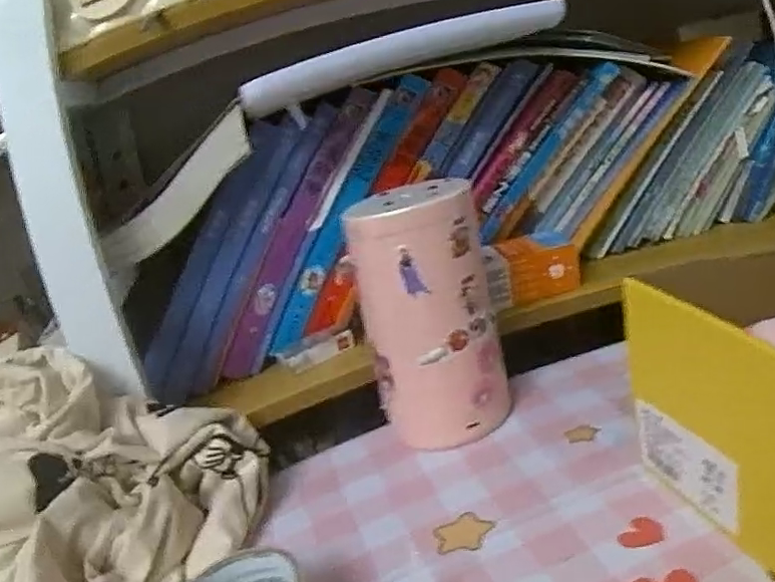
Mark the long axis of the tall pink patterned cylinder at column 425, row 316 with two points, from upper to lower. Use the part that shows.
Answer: column 404, row 187 and column 453, row 446
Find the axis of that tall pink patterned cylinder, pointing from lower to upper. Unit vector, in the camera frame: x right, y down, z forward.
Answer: (-0.23, -0.93, -0.28)
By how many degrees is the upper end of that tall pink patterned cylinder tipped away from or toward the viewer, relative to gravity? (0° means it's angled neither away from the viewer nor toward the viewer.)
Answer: away by 1°
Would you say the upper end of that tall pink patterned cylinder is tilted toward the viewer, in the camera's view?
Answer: yes
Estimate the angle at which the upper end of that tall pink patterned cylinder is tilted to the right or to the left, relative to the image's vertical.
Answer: left by 11°
